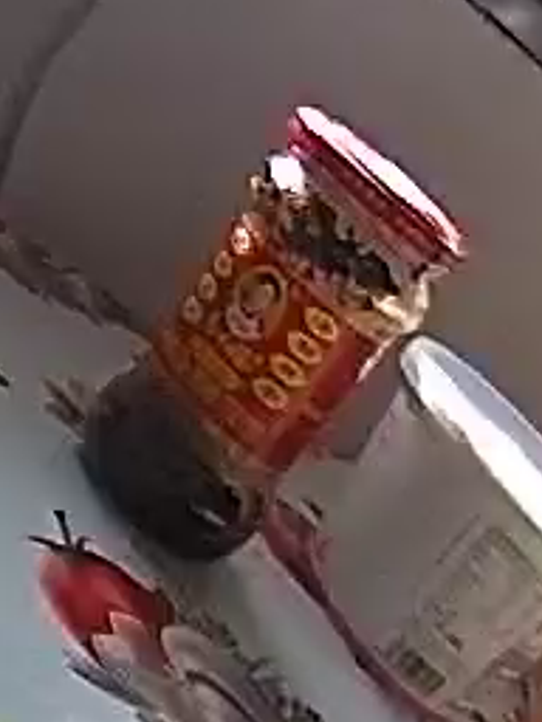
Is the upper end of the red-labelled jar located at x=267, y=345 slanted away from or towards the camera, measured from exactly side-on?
Towards the camera
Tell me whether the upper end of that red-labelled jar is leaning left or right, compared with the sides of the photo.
Right
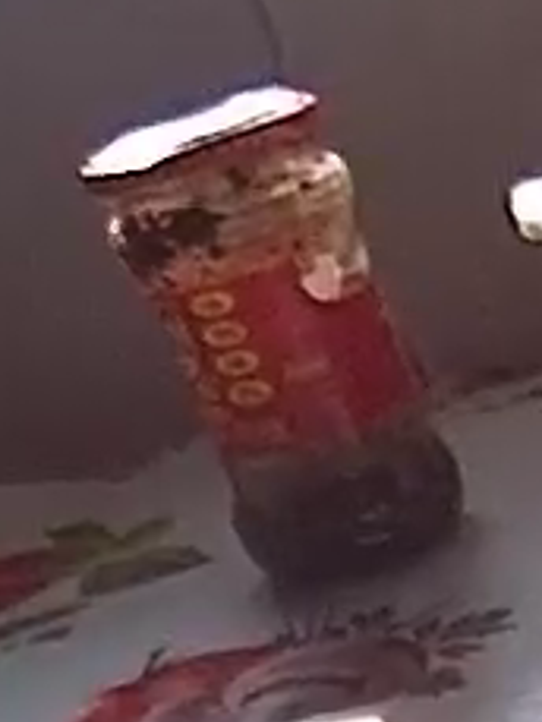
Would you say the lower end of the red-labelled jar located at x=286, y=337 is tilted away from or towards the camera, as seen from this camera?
Away from the camera
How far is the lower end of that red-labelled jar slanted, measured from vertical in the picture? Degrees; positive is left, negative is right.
-21
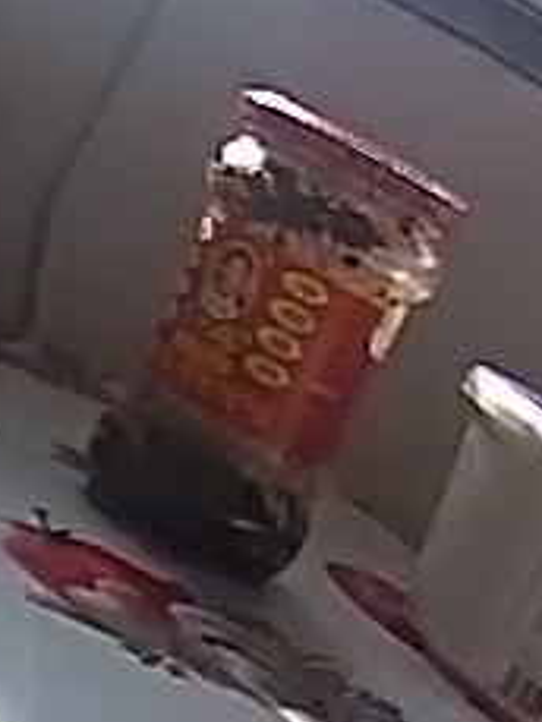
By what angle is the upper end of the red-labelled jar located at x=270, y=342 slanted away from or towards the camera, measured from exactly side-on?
7° towards the camera
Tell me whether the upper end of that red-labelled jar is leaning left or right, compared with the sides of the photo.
Right
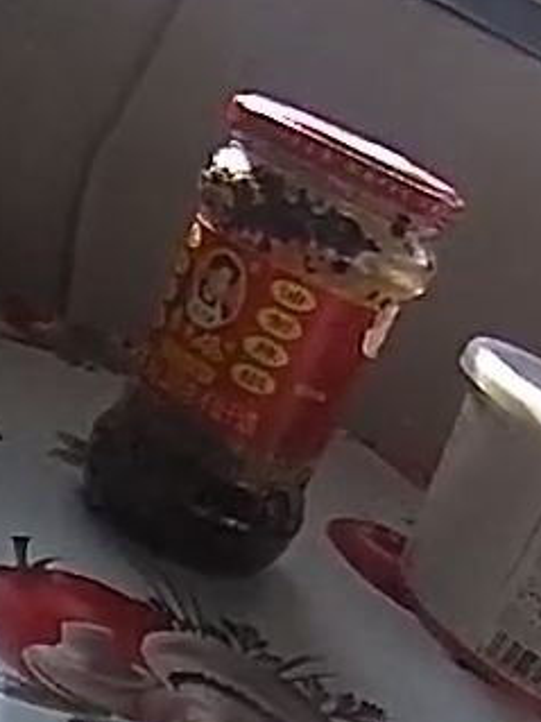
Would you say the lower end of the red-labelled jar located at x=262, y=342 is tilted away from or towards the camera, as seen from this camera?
Away from the camera
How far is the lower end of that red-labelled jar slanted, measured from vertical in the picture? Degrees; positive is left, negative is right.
26
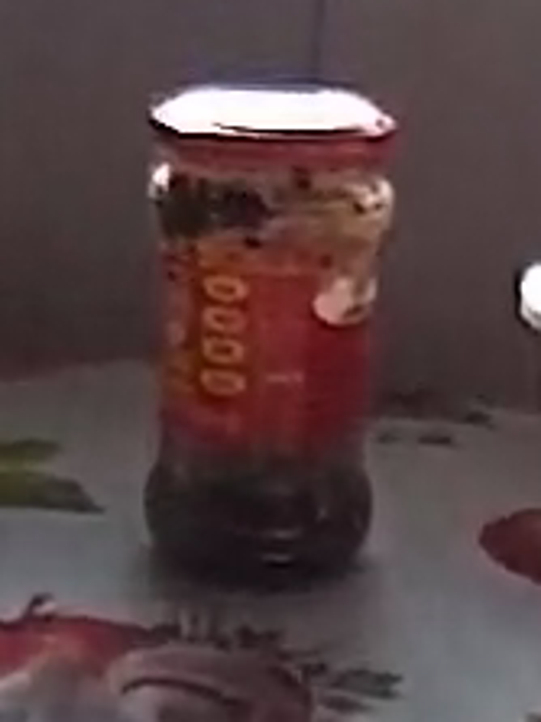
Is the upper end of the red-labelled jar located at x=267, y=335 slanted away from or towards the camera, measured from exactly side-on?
Towards the camera
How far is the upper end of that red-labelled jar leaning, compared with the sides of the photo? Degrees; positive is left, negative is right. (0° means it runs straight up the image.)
-4
